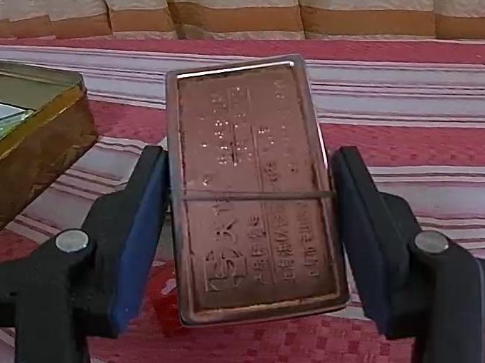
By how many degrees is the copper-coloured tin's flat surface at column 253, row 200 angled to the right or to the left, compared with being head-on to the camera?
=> 2° left
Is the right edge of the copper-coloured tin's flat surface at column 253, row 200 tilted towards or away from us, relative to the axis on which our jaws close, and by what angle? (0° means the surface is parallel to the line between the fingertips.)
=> 3° towards
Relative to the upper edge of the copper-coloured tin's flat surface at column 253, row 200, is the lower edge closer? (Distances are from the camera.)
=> Yes
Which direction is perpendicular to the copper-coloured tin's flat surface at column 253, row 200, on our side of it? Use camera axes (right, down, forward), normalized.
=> x=-0.06, y=-0.33, z=-0.94
